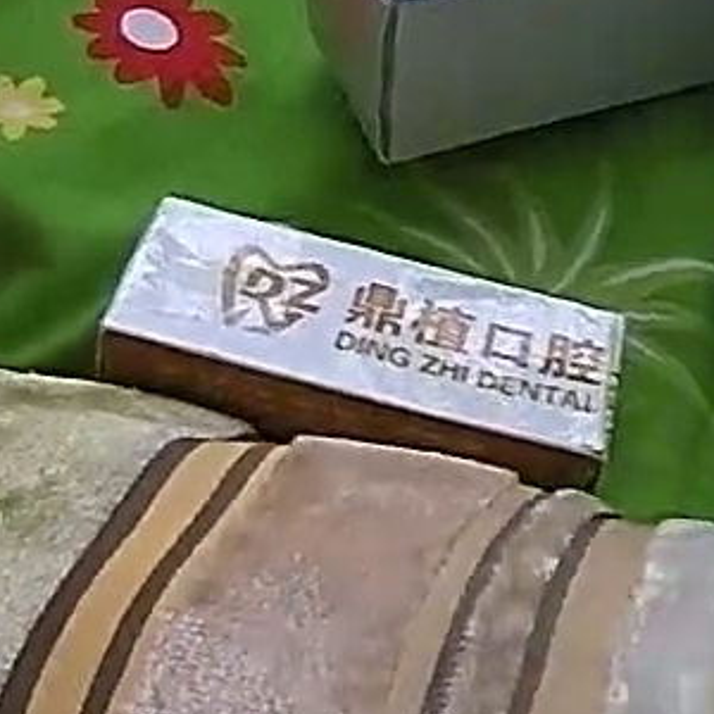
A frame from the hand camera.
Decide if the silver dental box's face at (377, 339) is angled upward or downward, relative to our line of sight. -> Upward.
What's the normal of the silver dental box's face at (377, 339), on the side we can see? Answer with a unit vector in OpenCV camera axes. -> x=0.10, y=-0.64, z=-0.76
